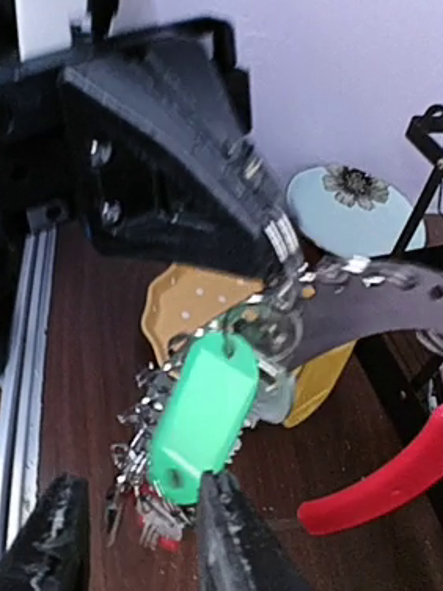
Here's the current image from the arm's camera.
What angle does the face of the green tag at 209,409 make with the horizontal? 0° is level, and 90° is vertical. 44 deg
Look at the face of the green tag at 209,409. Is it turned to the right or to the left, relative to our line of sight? to the left
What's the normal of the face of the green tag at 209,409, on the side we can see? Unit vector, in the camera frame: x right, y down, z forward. (-0.26, -0.08, -0.96)
